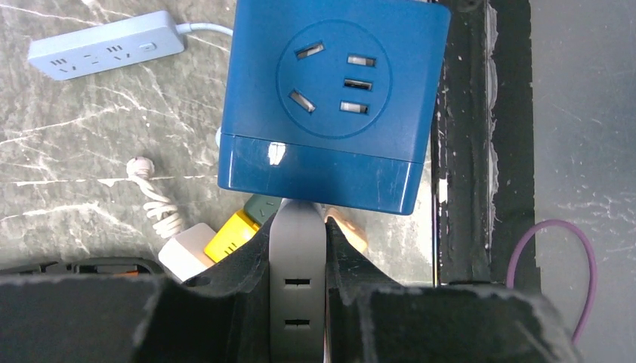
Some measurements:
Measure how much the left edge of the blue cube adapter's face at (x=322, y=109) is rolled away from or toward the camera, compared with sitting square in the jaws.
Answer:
2 degrees toward.
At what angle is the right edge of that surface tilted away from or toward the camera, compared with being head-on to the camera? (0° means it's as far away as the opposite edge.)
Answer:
2 degrees away.
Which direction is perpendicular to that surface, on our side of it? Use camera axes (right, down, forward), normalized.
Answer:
[0.02, 0.12, -0.99]
